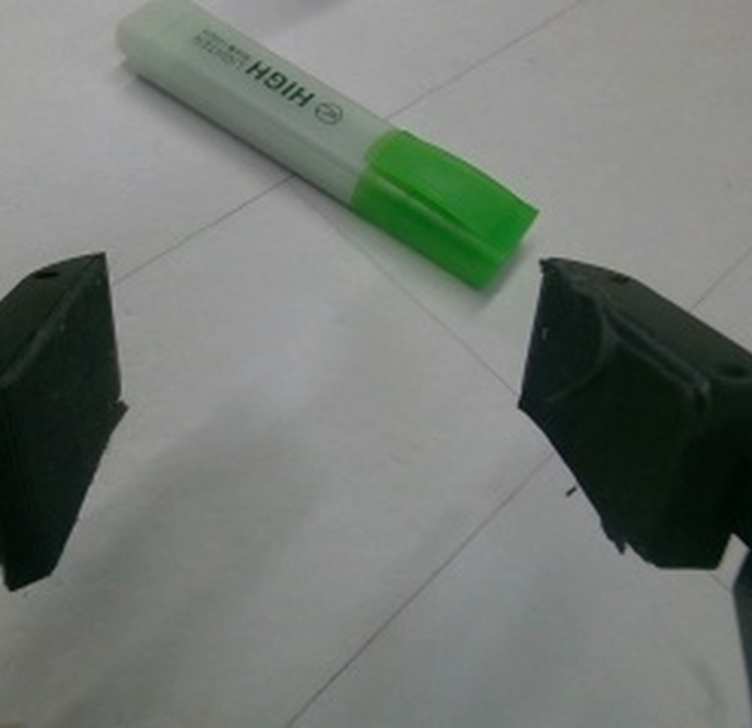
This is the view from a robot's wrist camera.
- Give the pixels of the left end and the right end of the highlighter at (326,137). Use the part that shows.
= (123,16) and (515,251)
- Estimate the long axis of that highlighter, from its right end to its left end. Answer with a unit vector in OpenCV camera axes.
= [-0.82, -0.56, 0.10]
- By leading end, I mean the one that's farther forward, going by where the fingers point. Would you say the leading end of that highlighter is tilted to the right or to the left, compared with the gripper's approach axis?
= Left
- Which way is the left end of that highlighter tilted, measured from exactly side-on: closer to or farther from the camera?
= Farther
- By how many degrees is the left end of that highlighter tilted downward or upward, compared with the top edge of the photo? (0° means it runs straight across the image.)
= 31° up
